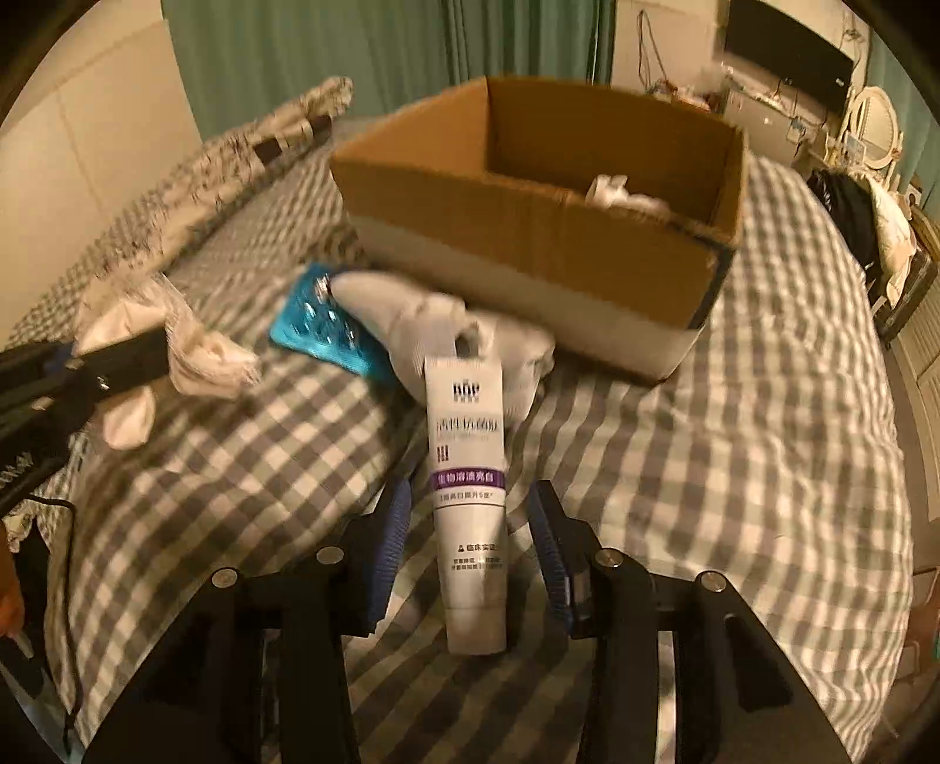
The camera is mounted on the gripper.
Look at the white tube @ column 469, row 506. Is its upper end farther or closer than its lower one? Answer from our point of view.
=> Farther.
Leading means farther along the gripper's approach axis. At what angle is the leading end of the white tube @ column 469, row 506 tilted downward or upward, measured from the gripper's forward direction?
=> Up by 50 degrees.
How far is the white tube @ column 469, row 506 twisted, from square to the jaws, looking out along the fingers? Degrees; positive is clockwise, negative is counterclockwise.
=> -4
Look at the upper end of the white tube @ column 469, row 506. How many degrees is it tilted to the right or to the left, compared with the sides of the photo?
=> Left by 3 degrees.
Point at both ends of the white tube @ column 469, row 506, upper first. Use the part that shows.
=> column 462, row 356 and column 477, row 654
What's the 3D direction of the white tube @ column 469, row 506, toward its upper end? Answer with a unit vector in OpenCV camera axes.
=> (-0.05, -0.89, 0.45)
